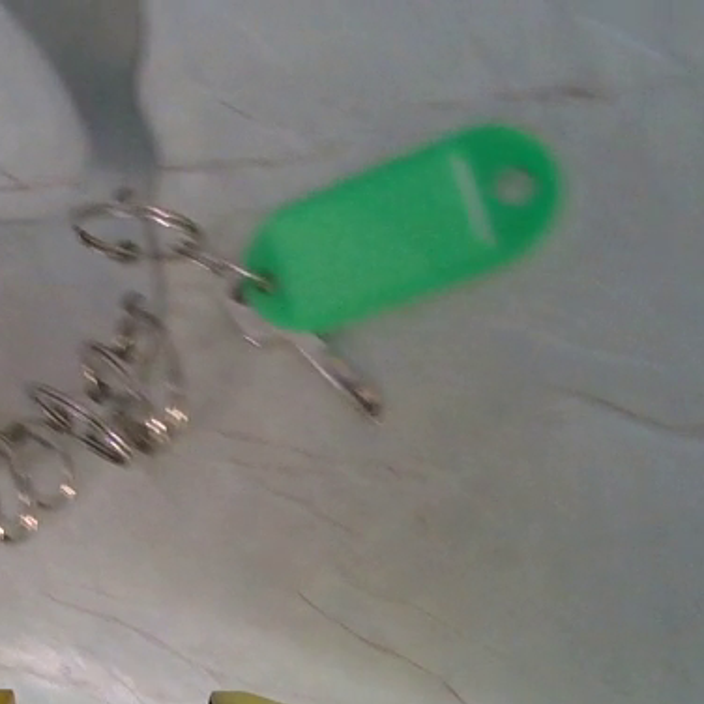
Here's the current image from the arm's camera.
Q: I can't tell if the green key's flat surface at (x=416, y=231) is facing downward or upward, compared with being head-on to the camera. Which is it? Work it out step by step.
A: Normal (right, down, forward): x=0.00, y=-0.12, z=-0.99
Result: Up
